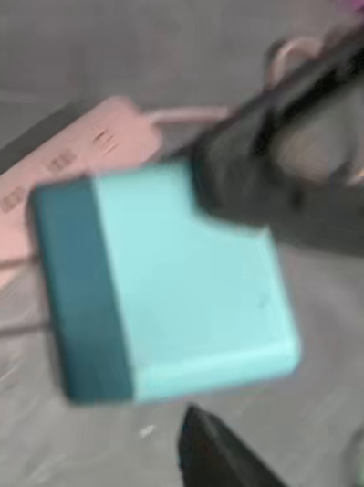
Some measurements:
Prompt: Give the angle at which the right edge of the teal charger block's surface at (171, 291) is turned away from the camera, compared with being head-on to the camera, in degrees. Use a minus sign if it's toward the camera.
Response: 20

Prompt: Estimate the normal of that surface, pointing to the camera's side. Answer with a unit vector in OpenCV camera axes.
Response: x=0.36, y=-0.07, z=-0.93

